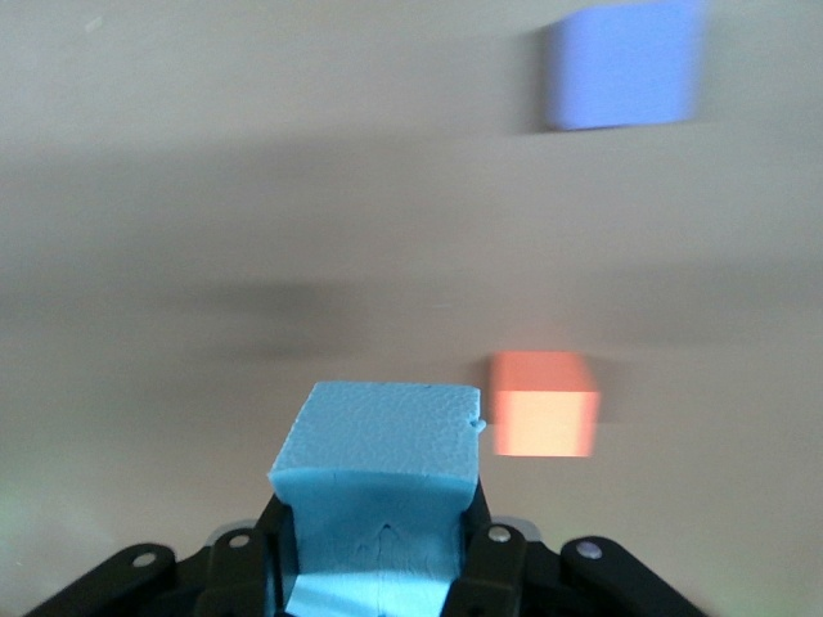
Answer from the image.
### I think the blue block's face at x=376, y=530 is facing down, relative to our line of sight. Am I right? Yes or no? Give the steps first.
Normal (right, down, forward): (-0.12, 0.08, -0.99)
Result: Yes.

